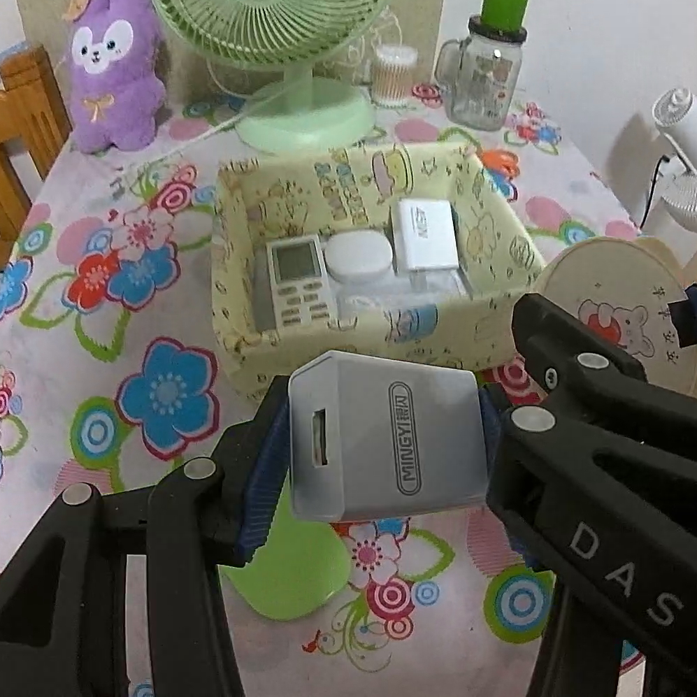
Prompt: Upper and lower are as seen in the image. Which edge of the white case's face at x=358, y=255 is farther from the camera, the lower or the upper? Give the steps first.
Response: Normal (right, down, forward): [-0.02, -0.39, -0.92]
Result: upper

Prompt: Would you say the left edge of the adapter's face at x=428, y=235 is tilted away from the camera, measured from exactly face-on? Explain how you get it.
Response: Normal (right, down, forward): [0.17, 0.02, -0.98]
Result: no

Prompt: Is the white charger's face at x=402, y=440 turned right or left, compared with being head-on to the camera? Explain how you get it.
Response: Normal (right, down, forward): [0.27, -0.32, -0.91]
Result: right

